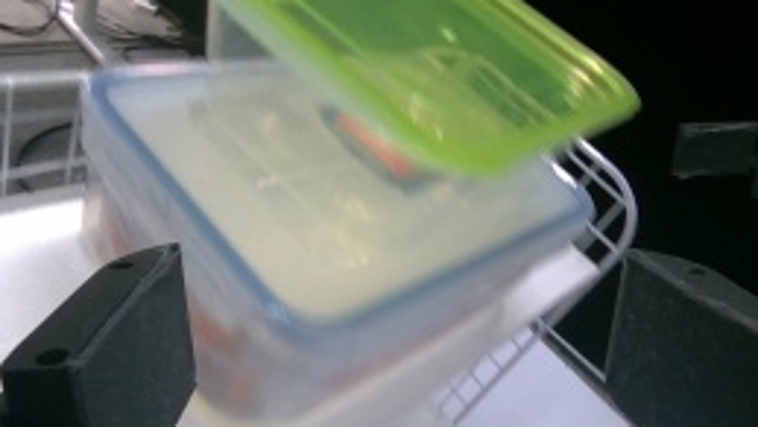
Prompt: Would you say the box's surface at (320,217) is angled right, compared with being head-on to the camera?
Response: Yes

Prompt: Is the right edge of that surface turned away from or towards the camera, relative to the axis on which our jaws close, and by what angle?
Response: Away from the camera by 24 degrees

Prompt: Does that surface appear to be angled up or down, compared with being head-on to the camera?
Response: Up

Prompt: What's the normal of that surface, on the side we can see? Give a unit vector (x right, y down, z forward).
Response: x=0.43, y=-0.69, z=-0.58

